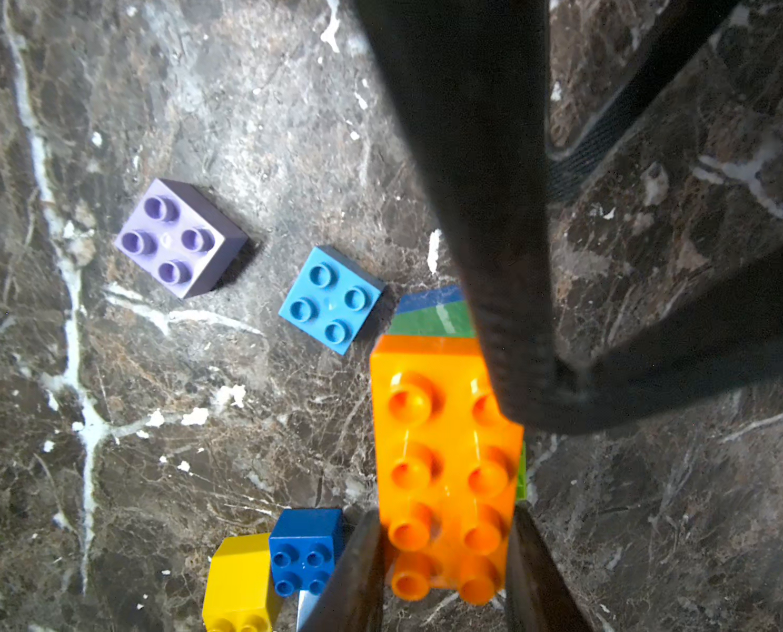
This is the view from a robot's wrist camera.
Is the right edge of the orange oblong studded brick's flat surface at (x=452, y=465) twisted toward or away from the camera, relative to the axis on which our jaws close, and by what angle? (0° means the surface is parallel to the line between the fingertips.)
2 deg toward the camera
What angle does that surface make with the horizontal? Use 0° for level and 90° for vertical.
5 deg
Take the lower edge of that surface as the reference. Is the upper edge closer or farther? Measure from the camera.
Closer
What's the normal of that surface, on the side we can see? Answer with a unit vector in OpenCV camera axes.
(-0.16, 0.29, -0.94)
